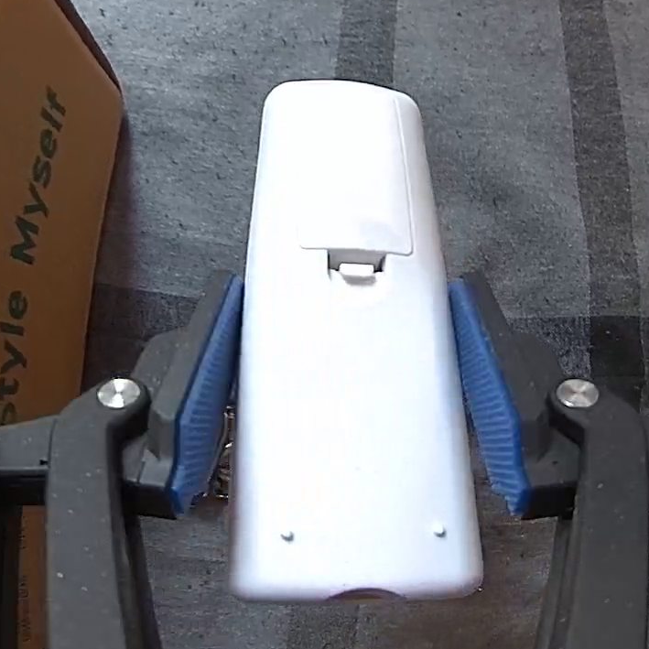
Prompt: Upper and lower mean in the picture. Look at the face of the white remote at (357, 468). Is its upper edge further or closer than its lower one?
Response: further

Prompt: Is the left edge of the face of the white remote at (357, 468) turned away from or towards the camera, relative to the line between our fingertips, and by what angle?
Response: towards the camera by 4°

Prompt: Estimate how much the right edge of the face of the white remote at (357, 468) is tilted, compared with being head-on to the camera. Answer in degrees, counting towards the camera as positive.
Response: -5

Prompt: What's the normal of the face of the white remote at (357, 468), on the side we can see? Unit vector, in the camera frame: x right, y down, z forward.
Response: [0.04, -0.51, -0.86]

